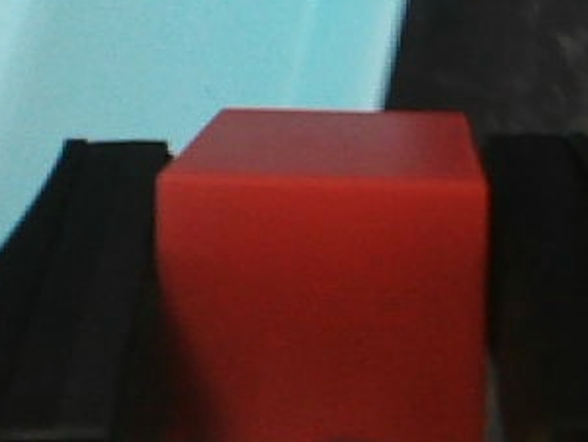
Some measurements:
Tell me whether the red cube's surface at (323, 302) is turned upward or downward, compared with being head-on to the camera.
Downward.

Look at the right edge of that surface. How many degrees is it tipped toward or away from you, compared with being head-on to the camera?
Away from me by 4°.

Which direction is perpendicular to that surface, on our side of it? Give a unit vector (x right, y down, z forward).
(0.03, 0.36, -0.93)

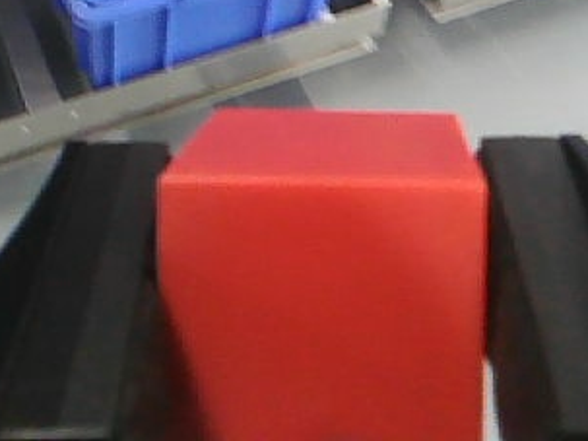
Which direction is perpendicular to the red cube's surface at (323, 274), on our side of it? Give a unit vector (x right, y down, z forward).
(0.06, 0.57, -0.82)

